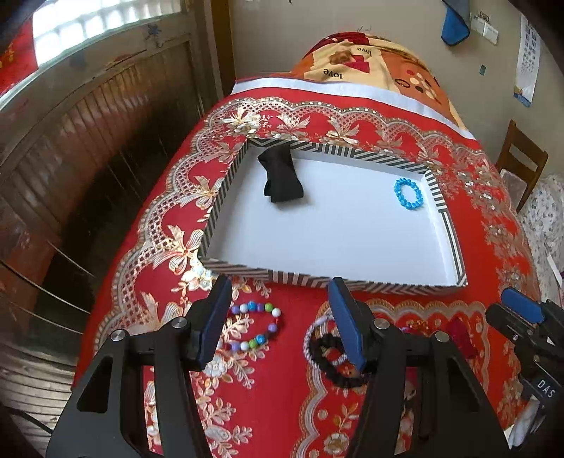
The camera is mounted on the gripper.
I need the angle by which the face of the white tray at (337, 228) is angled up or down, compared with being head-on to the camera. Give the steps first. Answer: Normal (right, down, forward): (0.02, -0.55, -0.84)
Result: Up by 34°
